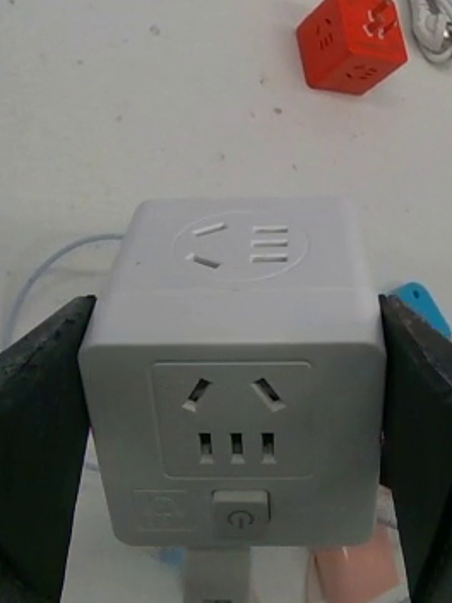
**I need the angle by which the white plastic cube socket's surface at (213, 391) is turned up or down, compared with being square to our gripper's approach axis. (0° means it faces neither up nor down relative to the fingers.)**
Up by 27°.

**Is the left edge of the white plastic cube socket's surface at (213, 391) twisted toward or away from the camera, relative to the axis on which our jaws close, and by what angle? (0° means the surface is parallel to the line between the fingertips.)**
0°.

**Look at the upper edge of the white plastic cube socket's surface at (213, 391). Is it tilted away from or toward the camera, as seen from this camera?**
Toward the camera.

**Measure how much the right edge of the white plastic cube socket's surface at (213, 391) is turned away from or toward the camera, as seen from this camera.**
Toward the camera by 5°.

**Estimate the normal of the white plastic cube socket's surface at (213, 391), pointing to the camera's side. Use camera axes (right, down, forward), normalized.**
(-0.06, 0.51, -0.86)

